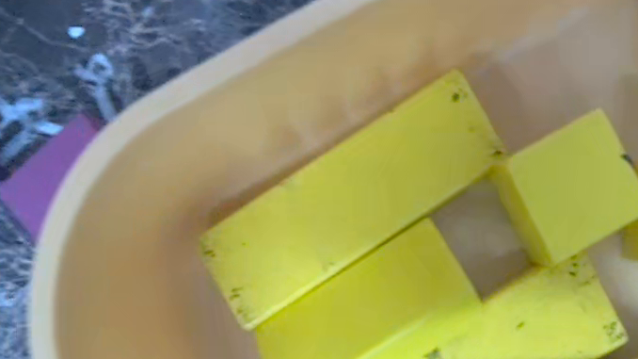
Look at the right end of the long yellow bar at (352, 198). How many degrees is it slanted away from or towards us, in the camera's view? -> towards by 1 degree
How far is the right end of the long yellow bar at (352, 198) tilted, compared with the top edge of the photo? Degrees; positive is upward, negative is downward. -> 34
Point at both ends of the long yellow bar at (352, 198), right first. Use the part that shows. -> (483, 110) and (218, 288)
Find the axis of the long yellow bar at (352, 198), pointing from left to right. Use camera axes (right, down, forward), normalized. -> (0.85, -0.53, -0.04)
